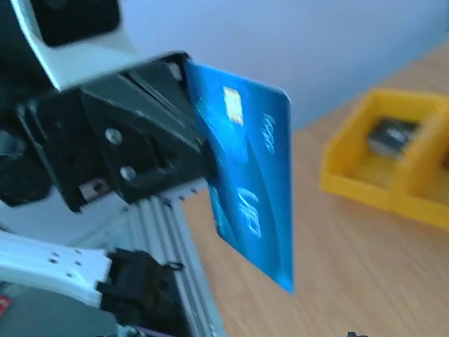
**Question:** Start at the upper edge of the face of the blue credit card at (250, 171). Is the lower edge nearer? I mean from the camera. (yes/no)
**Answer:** No.

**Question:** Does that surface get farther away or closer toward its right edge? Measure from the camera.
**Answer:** Closer.

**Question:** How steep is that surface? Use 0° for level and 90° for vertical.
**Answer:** 70 deg.

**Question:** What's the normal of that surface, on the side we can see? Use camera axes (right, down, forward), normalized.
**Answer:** (-0.80, 0.39, -0.45)

